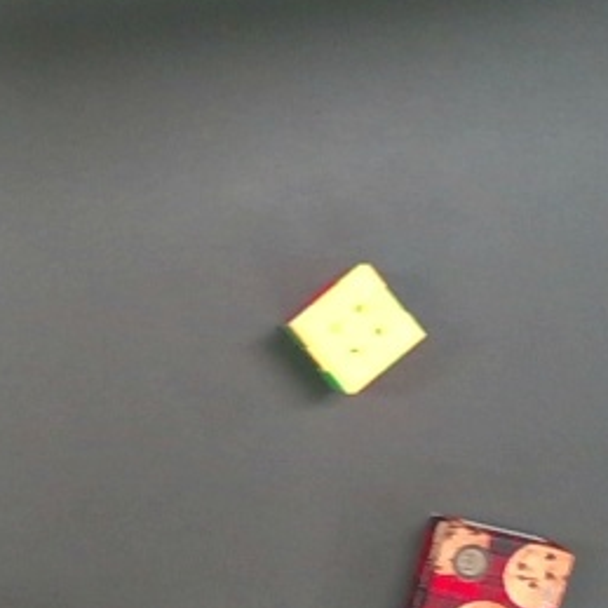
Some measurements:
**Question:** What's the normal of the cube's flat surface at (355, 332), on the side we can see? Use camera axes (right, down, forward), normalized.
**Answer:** [0.13, 0.00, -0.99]

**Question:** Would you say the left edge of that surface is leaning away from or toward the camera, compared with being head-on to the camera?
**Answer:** Toward the camera.

